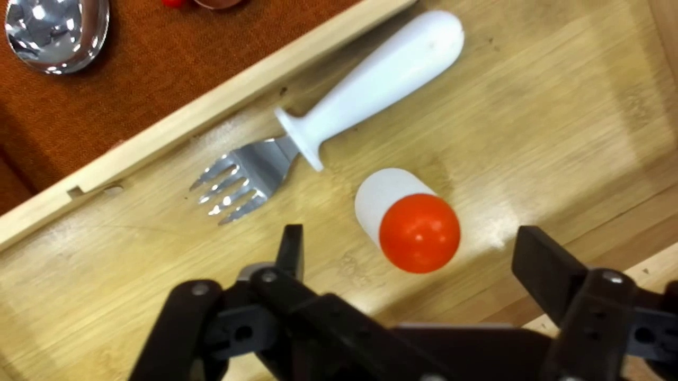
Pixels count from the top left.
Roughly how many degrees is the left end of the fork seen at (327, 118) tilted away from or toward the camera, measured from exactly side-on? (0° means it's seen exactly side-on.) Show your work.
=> Ends: left (203, 208); right (460, 22)
Axis, right to left (right, down, forward): x=-0.81, y=0.55, z=0.19
Result: 7 degrees away from the camera
